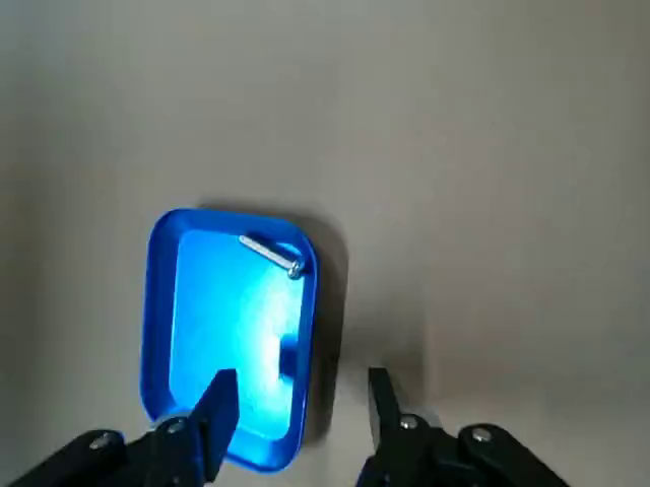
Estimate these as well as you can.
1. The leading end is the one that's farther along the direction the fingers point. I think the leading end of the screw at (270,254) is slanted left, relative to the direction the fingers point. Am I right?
yes
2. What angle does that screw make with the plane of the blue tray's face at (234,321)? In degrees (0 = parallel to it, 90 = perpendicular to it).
3 deg
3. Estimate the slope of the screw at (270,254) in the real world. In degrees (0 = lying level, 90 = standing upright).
2 deg
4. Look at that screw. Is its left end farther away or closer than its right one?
farther away
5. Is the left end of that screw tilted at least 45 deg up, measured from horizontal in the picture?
no
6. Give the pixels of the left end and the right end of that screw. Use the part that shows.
(239,236) and (301,272)
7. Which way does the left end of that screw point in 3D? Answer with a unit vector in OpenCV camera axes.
(-0.84, -0.45, 0.31)
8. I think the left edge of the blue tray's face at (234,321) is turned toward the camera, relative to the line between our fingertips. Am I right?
no
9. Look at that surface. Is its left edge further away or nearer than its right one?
further away
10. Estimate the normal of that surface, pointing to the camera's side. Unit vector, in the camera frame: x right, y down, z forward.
(-0.41, 0.03, -0.91)
